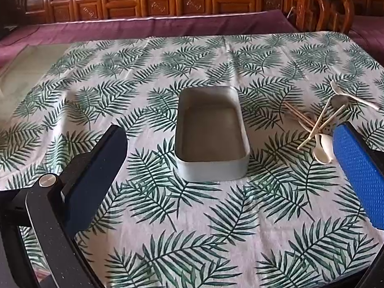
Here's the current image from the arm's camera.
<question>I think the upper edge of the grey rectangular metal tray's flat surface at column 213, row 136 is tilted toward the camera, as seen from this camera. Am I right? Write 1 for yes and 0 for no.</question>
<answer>0</answer>
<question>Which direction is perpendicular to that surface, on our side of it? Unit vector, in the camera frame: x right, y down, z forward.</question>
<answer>x=-0.06, y=-0.67, z=-0.74</answer>
